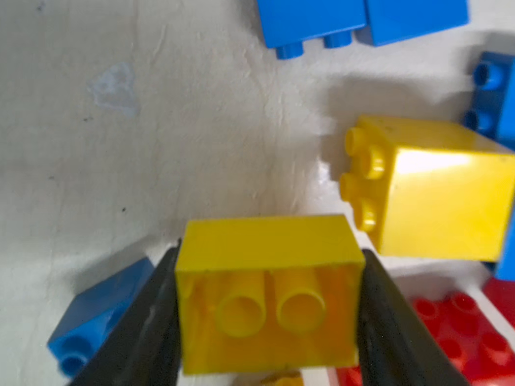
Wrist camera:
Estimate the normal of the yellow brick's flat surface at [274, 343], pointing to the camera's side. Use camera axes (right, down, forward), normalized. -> x=-0.03, y=0.35, z=-0.94
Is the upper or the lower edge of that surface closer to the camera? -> Upper.
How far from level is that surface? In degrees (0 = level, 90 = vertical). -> 7 deg.
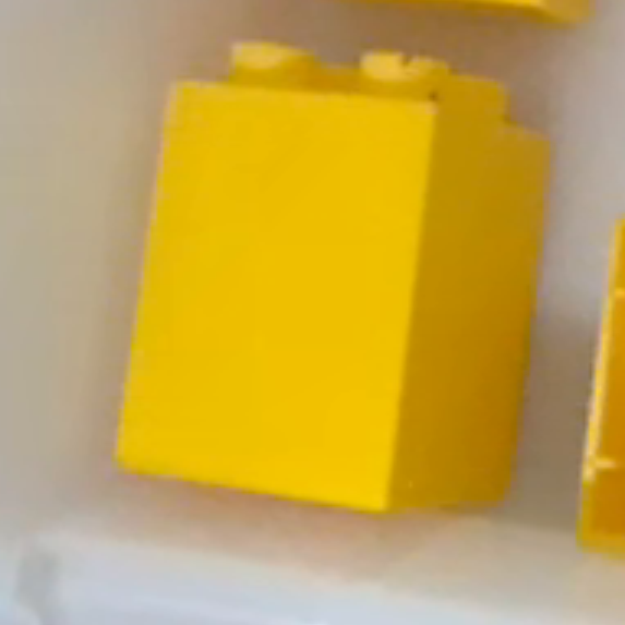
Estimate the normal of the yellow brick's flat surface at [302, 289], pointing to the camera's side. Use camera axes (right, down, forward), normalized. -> x=-0.38, y=-0.01, z=-0.92
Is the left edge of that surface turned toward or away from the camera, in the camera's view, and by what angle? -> 23 deg away.
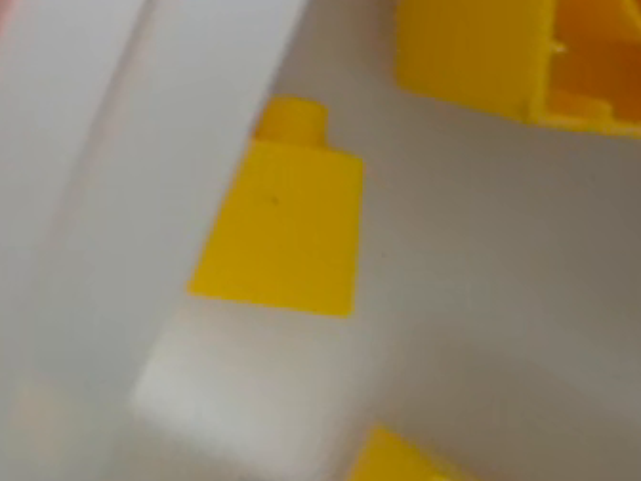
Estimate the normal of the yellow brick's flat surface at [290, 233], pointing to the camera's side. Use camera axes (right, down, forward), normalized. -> x=0.29, y=0.20, z=-0.93
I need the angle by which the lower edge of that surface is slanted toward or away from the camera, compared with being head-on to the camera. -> 12 deg away.
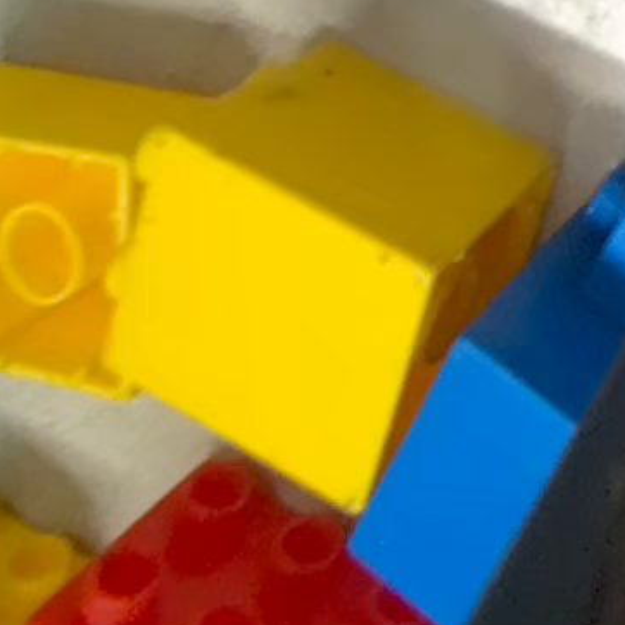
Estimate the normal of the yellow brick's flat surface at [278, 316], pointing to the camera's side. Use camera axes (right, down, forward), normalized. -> x=-0.56, y=0.43, z=-0.70
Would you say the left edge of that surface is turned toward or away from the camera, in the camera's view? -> Away.
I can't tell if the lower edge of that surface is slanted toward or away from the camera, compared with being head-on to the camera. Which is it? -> Away.
